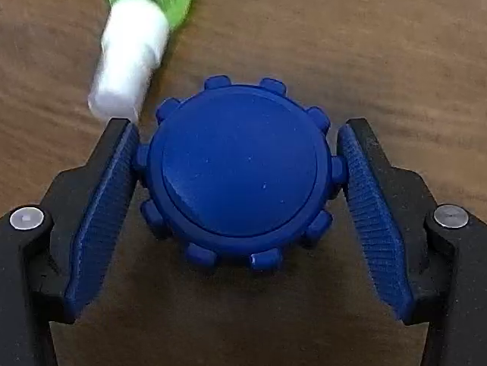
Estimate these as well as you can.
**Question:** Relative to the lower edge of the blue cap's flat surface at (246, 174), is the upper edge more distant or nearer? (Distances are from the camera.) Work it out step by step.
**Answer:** Normal (right, down, forward): (0.02, -0.29, -0.96)
Result: more distant

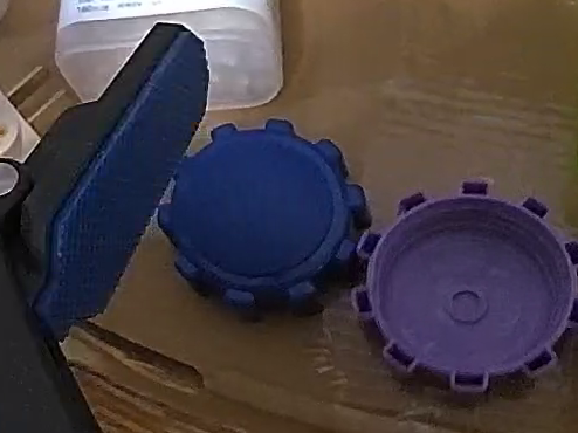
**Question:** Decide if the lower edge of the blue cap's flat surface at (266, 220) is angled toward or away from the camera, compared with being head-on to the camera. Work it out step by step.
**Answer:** Normal (right, down, forward): (-0.16, -0.31, -0.94)
Result: toward

